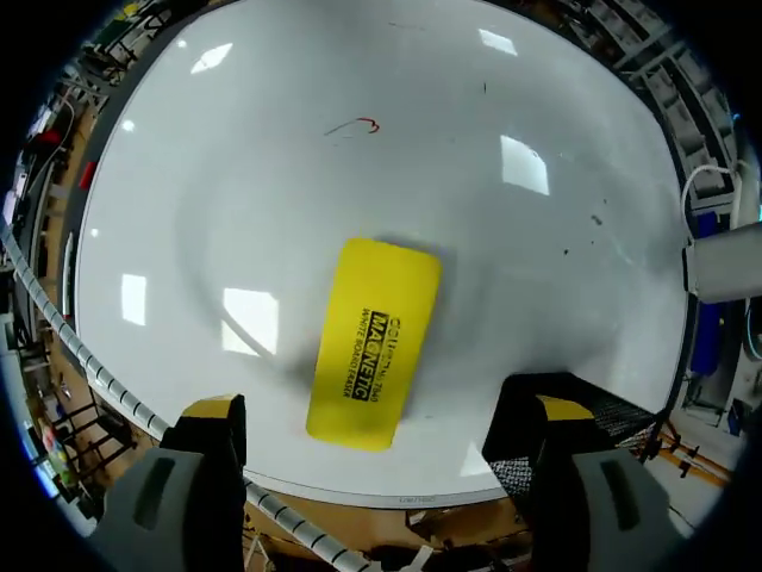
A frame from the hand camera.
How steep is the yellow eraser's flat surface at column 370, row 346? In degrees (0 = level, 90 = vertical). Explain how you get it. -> Normal (right, down, forward): x=0.01, y=0.00, z=-1.00
Up: x=0.04, y=0.01, z=-1.00
Result: 2 degrees.
